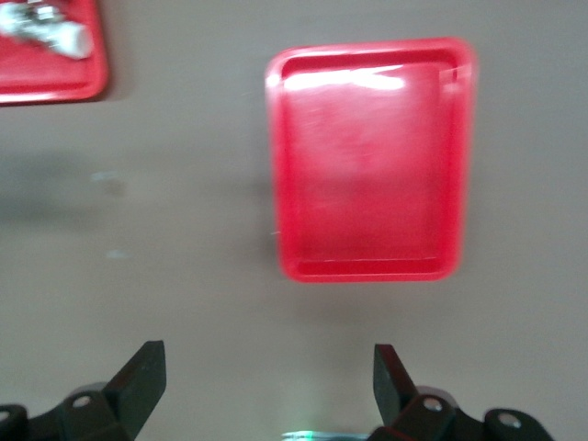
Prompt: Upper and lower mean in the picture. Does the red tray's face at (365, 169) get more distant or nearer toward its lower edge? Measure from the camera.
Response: More distant

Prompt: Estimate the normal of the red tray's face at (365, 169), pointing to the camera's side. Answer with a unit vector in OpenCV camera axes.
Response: [-0.08, 0.28, -0.96]

